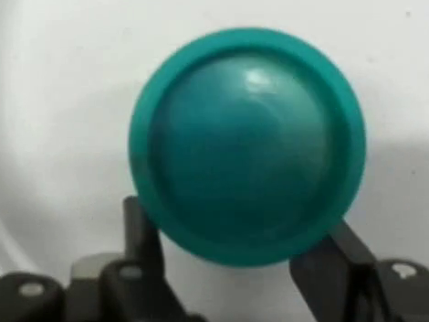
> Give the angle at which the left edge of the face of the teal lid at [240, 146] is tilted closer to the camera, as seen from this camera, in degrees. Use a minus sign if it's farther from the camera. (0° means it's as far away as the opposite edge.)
3
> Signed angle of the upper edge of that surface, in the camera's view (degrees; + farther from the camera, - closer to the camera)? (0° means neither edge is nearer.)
-7
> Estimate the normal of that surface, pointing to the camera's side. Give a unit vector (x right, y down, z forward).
(0.02, 0.13, -0.99)
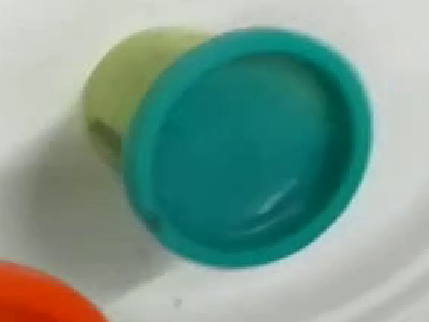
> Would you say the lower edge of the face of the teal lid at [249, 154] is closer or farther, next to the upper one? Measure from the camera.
Farther.
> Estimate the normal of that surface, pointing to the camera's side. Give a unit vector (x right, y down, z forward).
(0.40, 0.28, -0.87)
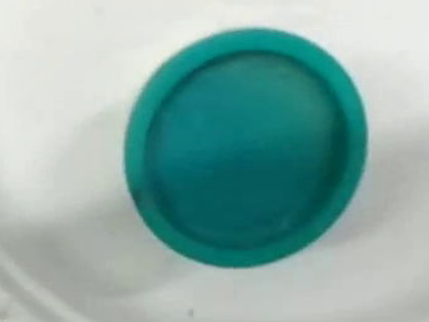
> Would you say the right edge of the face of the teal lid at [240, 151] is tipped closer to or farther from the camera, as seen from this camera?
Farther.
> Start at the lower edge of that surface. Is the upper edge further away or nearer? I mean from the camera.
Nearer.
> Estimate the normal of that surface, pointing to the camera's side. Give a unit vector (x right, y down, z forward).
(0.15, 0.22, -0.97)
